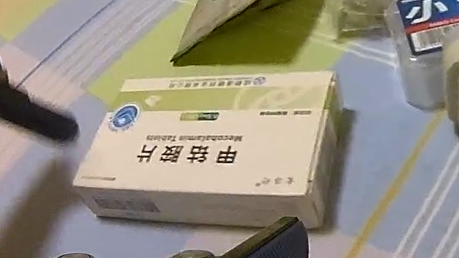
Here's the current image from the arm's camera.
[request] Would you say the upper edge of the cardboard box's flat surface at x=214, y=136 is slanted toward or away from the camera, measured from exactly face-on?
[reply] Away from the camera
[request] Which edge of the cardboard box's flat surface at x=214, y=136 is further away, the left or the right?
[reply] The left edge
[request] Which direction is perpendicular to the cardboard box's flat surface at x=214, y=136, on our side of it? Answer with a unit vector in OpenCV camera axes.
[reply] (-0.36, -0.66, -0.66)
